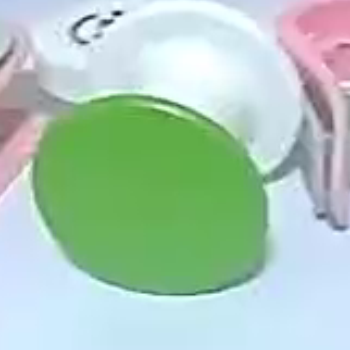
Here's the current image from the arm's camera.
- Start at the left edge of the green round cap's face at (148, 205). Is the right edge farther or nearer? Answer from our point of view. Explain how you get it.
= Normal (right, down, forward): (-0.26, 0.54, -0.80)
Result: nearer
